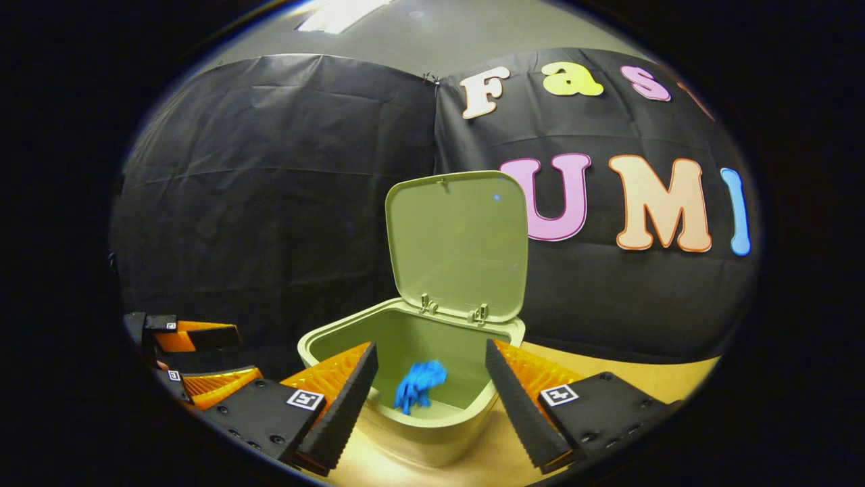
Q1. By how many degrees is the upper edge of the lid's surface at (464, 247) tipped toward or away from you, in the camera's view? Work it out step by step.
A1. Normal (right, down, forward): (-0.56, 0.16, -0.81)
Result: 11 degrees toward me

